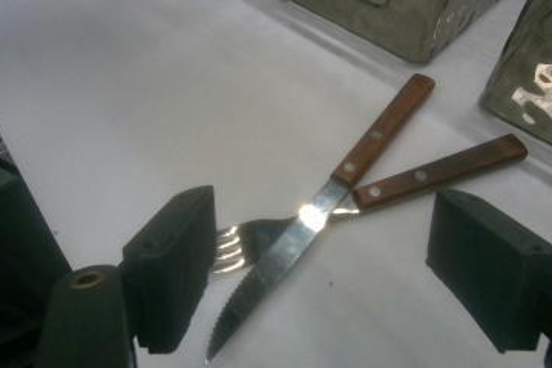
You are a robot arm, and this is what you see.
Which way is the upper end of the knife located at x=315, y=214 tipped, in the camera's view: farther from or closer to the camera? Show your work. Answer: Ends: upper x=427, y=75; lower x=201, y=355
Axis, lower to upper (right, down, forward): x=0.64, y=-0.72, z=0.27
Result: Farther.
